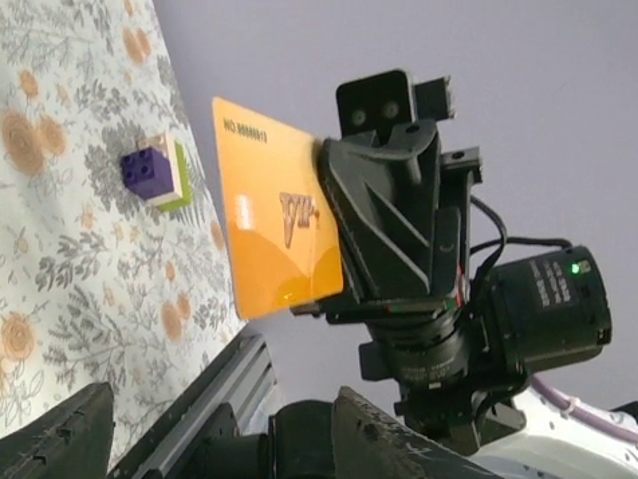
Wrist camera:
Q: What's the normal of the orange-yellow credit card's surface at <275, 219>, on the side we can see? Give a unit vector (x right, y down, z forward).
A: (0.91, -0.10, -0.40)
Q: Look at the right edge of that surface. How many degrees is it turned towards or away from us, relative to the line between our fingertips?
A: away by 57°
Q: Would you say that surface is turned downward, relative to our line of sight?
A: no
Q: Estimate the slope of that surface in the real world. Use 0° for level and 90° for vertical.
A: 17°
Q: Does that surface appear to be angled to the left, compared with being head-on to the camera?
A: no
